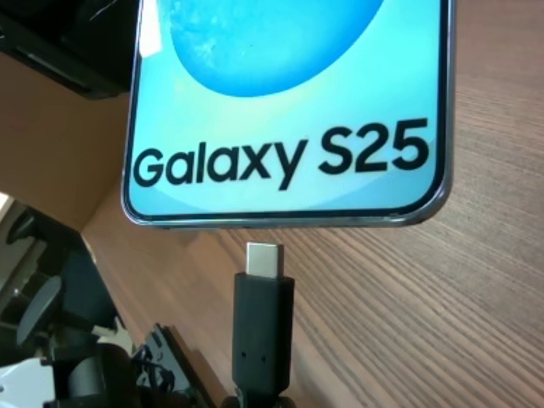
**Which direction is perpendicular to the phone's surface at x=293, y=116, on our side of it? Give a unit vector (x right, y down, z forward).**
[-0.42, -0.20, -0.89]

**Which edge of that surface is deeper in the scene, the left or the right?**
left

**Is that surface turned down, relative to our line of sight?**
no

